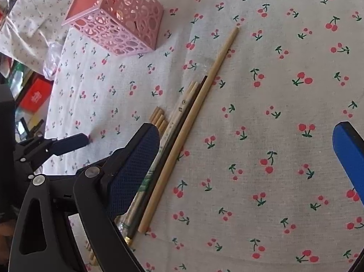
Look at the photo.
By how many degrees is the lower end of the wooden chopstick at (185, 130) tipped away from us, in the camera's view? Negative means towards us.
6
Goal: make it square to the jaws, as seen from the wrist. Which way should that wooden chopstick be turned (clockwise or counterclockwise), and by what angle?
Turn it CCW by 27 degrees.
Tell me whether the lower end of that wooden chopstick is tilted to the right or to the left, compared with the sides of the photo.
Left.
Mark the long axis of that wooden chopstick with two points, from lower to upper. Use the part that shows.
(141, 233) and (236, 26)
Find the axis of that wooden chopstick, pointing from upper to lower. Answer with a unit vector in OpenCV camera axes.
x=-0.42, y=0.90, z=0.11
